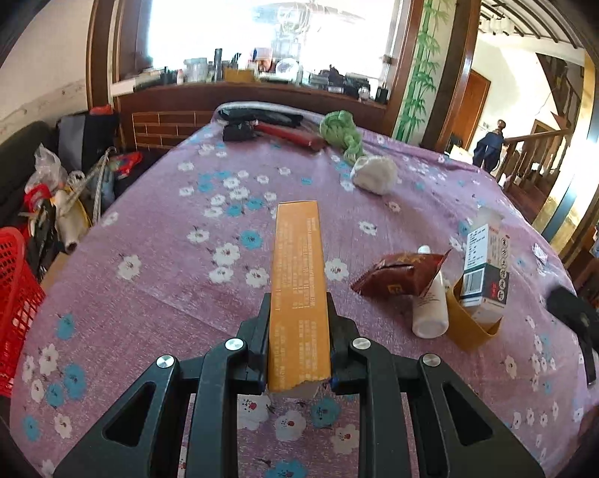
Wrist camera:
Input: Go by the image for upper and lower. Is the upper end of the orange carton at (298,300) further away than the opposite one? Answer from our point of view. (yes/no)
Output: yes
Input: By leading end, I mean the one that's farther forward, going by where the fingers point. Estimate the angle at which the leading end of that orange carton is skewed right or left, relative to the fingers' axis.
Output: 2 deg left
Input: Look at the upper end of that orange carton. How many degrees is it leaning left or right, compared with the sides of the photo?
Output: 2 deg left
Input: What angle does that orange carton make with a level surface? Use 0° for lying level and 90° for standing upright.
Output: 4 deg
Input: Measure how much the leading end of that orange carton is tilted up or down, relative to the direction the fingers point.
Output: 32 deg up
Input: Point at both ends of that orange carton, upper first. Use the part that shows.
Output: (294,201) and (302,397)
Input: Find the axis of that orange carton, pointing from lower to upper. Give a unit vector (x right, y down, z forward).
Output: x=-0.04, y=-0.73, z=0.68
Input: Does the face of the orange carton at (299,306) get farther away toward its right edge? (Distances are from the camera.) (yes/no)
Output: no
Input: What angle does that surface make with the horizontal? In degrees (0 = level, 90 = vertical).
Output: 20 deg
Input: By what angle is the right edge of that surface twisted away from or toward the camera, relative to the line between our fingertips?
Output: 11 deg toward
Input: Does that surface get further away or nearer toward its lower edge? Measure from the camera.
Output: nearer
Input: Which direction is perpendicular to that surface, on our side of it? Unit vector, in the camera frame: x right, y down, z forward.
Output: x=-0.18, y=-0.67, z=-0.72
